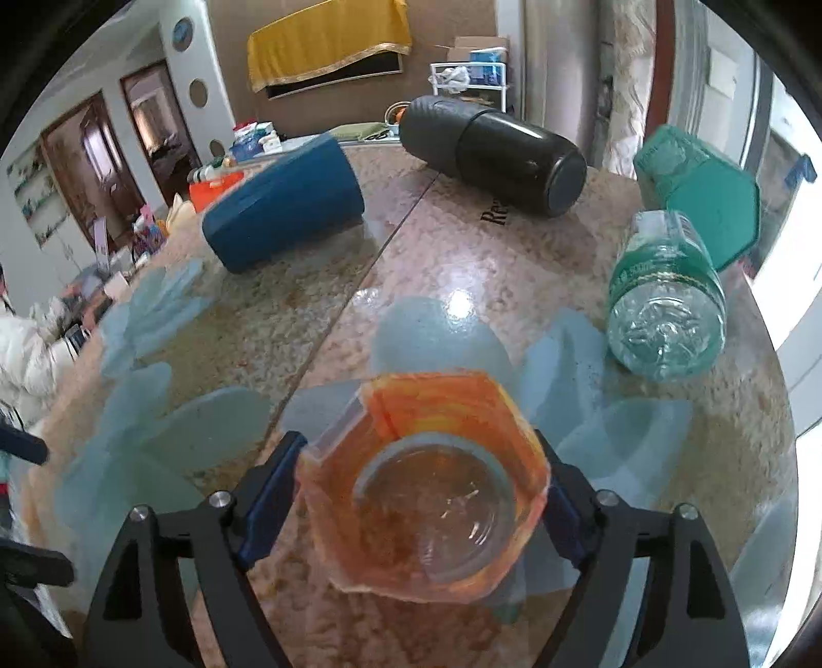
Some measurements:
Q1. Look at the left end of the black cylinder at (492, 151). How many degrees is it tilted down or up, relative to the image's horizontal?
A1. 24 degrees up.

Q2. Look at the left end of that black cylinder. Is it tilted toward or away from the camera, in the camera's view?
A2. Away.

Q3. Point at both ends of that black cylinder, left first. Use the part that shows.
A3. (401, 118) and (578, 197)

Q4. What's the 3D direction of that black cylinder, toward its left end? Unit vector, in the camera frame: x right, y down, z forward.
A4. (-0.61, -0.64, 0.46)

